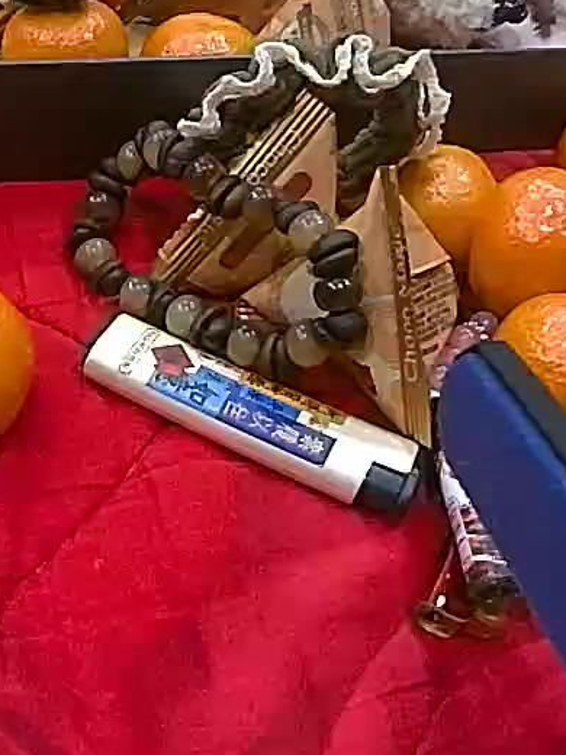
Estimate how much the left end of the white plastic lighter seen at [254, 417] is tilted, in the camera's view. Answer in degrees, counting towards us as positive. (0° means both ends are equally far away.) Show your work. Ends: left [92, 340]; right [417, 489]
Axis, right to left (right, down, forward): x=-0.90, y=-0.42, z=0.10
Result: -7
